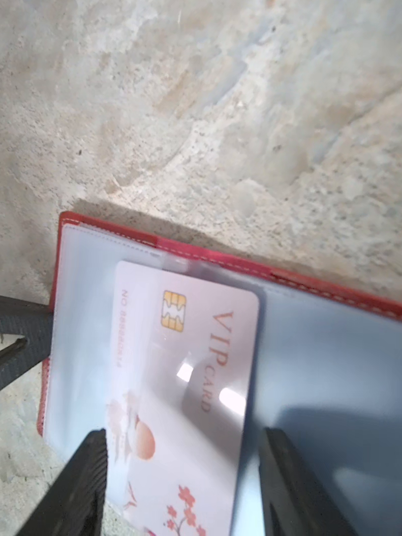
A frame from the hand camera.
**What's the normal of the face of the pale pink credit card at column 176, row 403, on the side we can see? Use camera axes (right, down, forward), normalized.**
[-0.57, 0.04, -0.82]

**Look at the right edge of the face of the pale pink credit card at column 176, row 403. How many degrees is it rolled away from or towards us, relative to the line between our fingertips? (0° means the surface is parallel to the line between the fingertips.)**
38 deg towards

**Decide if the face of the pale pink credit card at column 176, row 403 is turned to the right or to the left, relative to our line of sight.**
left

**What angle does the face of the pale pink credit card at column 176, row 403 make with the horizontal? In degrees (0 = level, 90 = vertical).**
1 deg

